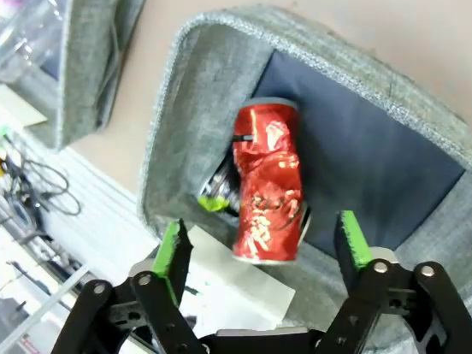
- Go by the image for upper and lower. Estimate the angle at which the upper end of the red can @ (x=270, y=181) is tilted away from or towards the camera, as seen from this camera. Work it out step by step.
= Ends: upper (x=266, y=98); lower (x=274, y=263)
Axis, lower to upper (right, down, forward): (-0.04, -1.00, 0.05)
Result: away by 2°
